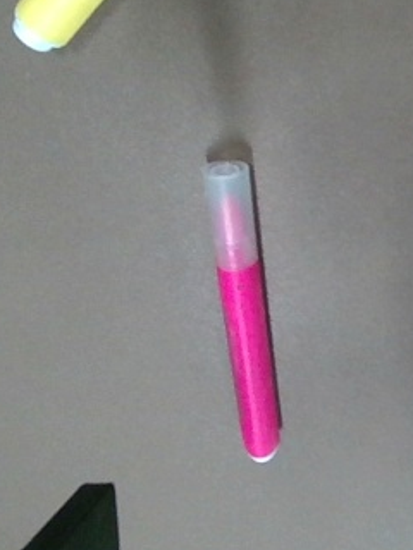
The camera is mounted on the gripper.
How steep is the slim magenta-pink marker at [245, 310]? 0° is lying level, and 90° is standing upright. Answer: 1 degree.
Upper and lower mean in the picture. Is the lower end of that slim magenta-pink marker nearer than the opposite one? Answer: No.
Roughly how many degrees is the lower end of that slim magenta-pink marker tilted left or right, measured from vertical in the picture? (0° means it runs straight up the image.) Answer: 8 degrees right.
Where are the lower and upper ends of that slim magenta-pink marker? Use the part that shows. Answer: [266, 461] and [225, 161]
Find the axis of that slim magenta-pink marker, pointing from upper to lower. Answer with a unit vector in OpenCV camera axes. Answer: [0.14, 0.85, 0.50]
